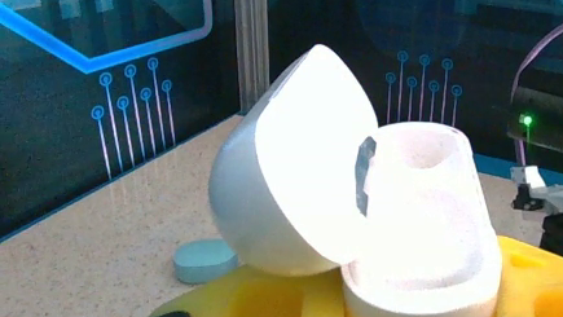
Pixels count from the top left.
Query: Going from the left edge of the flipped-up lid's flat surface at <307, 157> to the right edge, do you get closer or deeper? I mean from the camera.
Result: Deeper.
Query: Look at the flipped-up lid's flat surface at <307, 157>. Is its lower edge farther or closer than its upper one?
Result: Closer.
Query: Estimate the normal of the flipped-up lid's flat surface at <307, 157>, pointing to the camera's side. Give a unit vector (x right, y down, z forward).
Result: (0.72, -0.51, -0.48)
